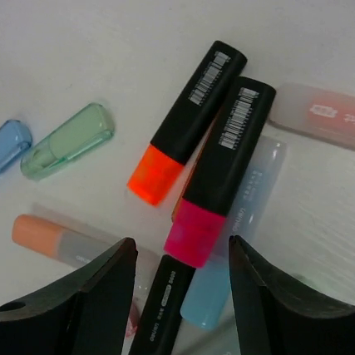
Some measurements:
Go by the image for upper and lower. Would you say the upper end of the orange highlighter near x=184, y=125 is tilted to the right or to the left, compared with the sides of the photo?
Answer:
To the right.
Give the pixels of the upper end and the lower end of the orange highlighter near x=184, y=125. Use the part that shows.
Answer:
x=232, y=46 and x=140, y=199
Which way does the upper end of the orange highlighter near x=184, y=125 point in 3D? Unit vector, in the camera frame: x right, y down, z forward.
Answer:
(0.52, -0.84, -0.16)
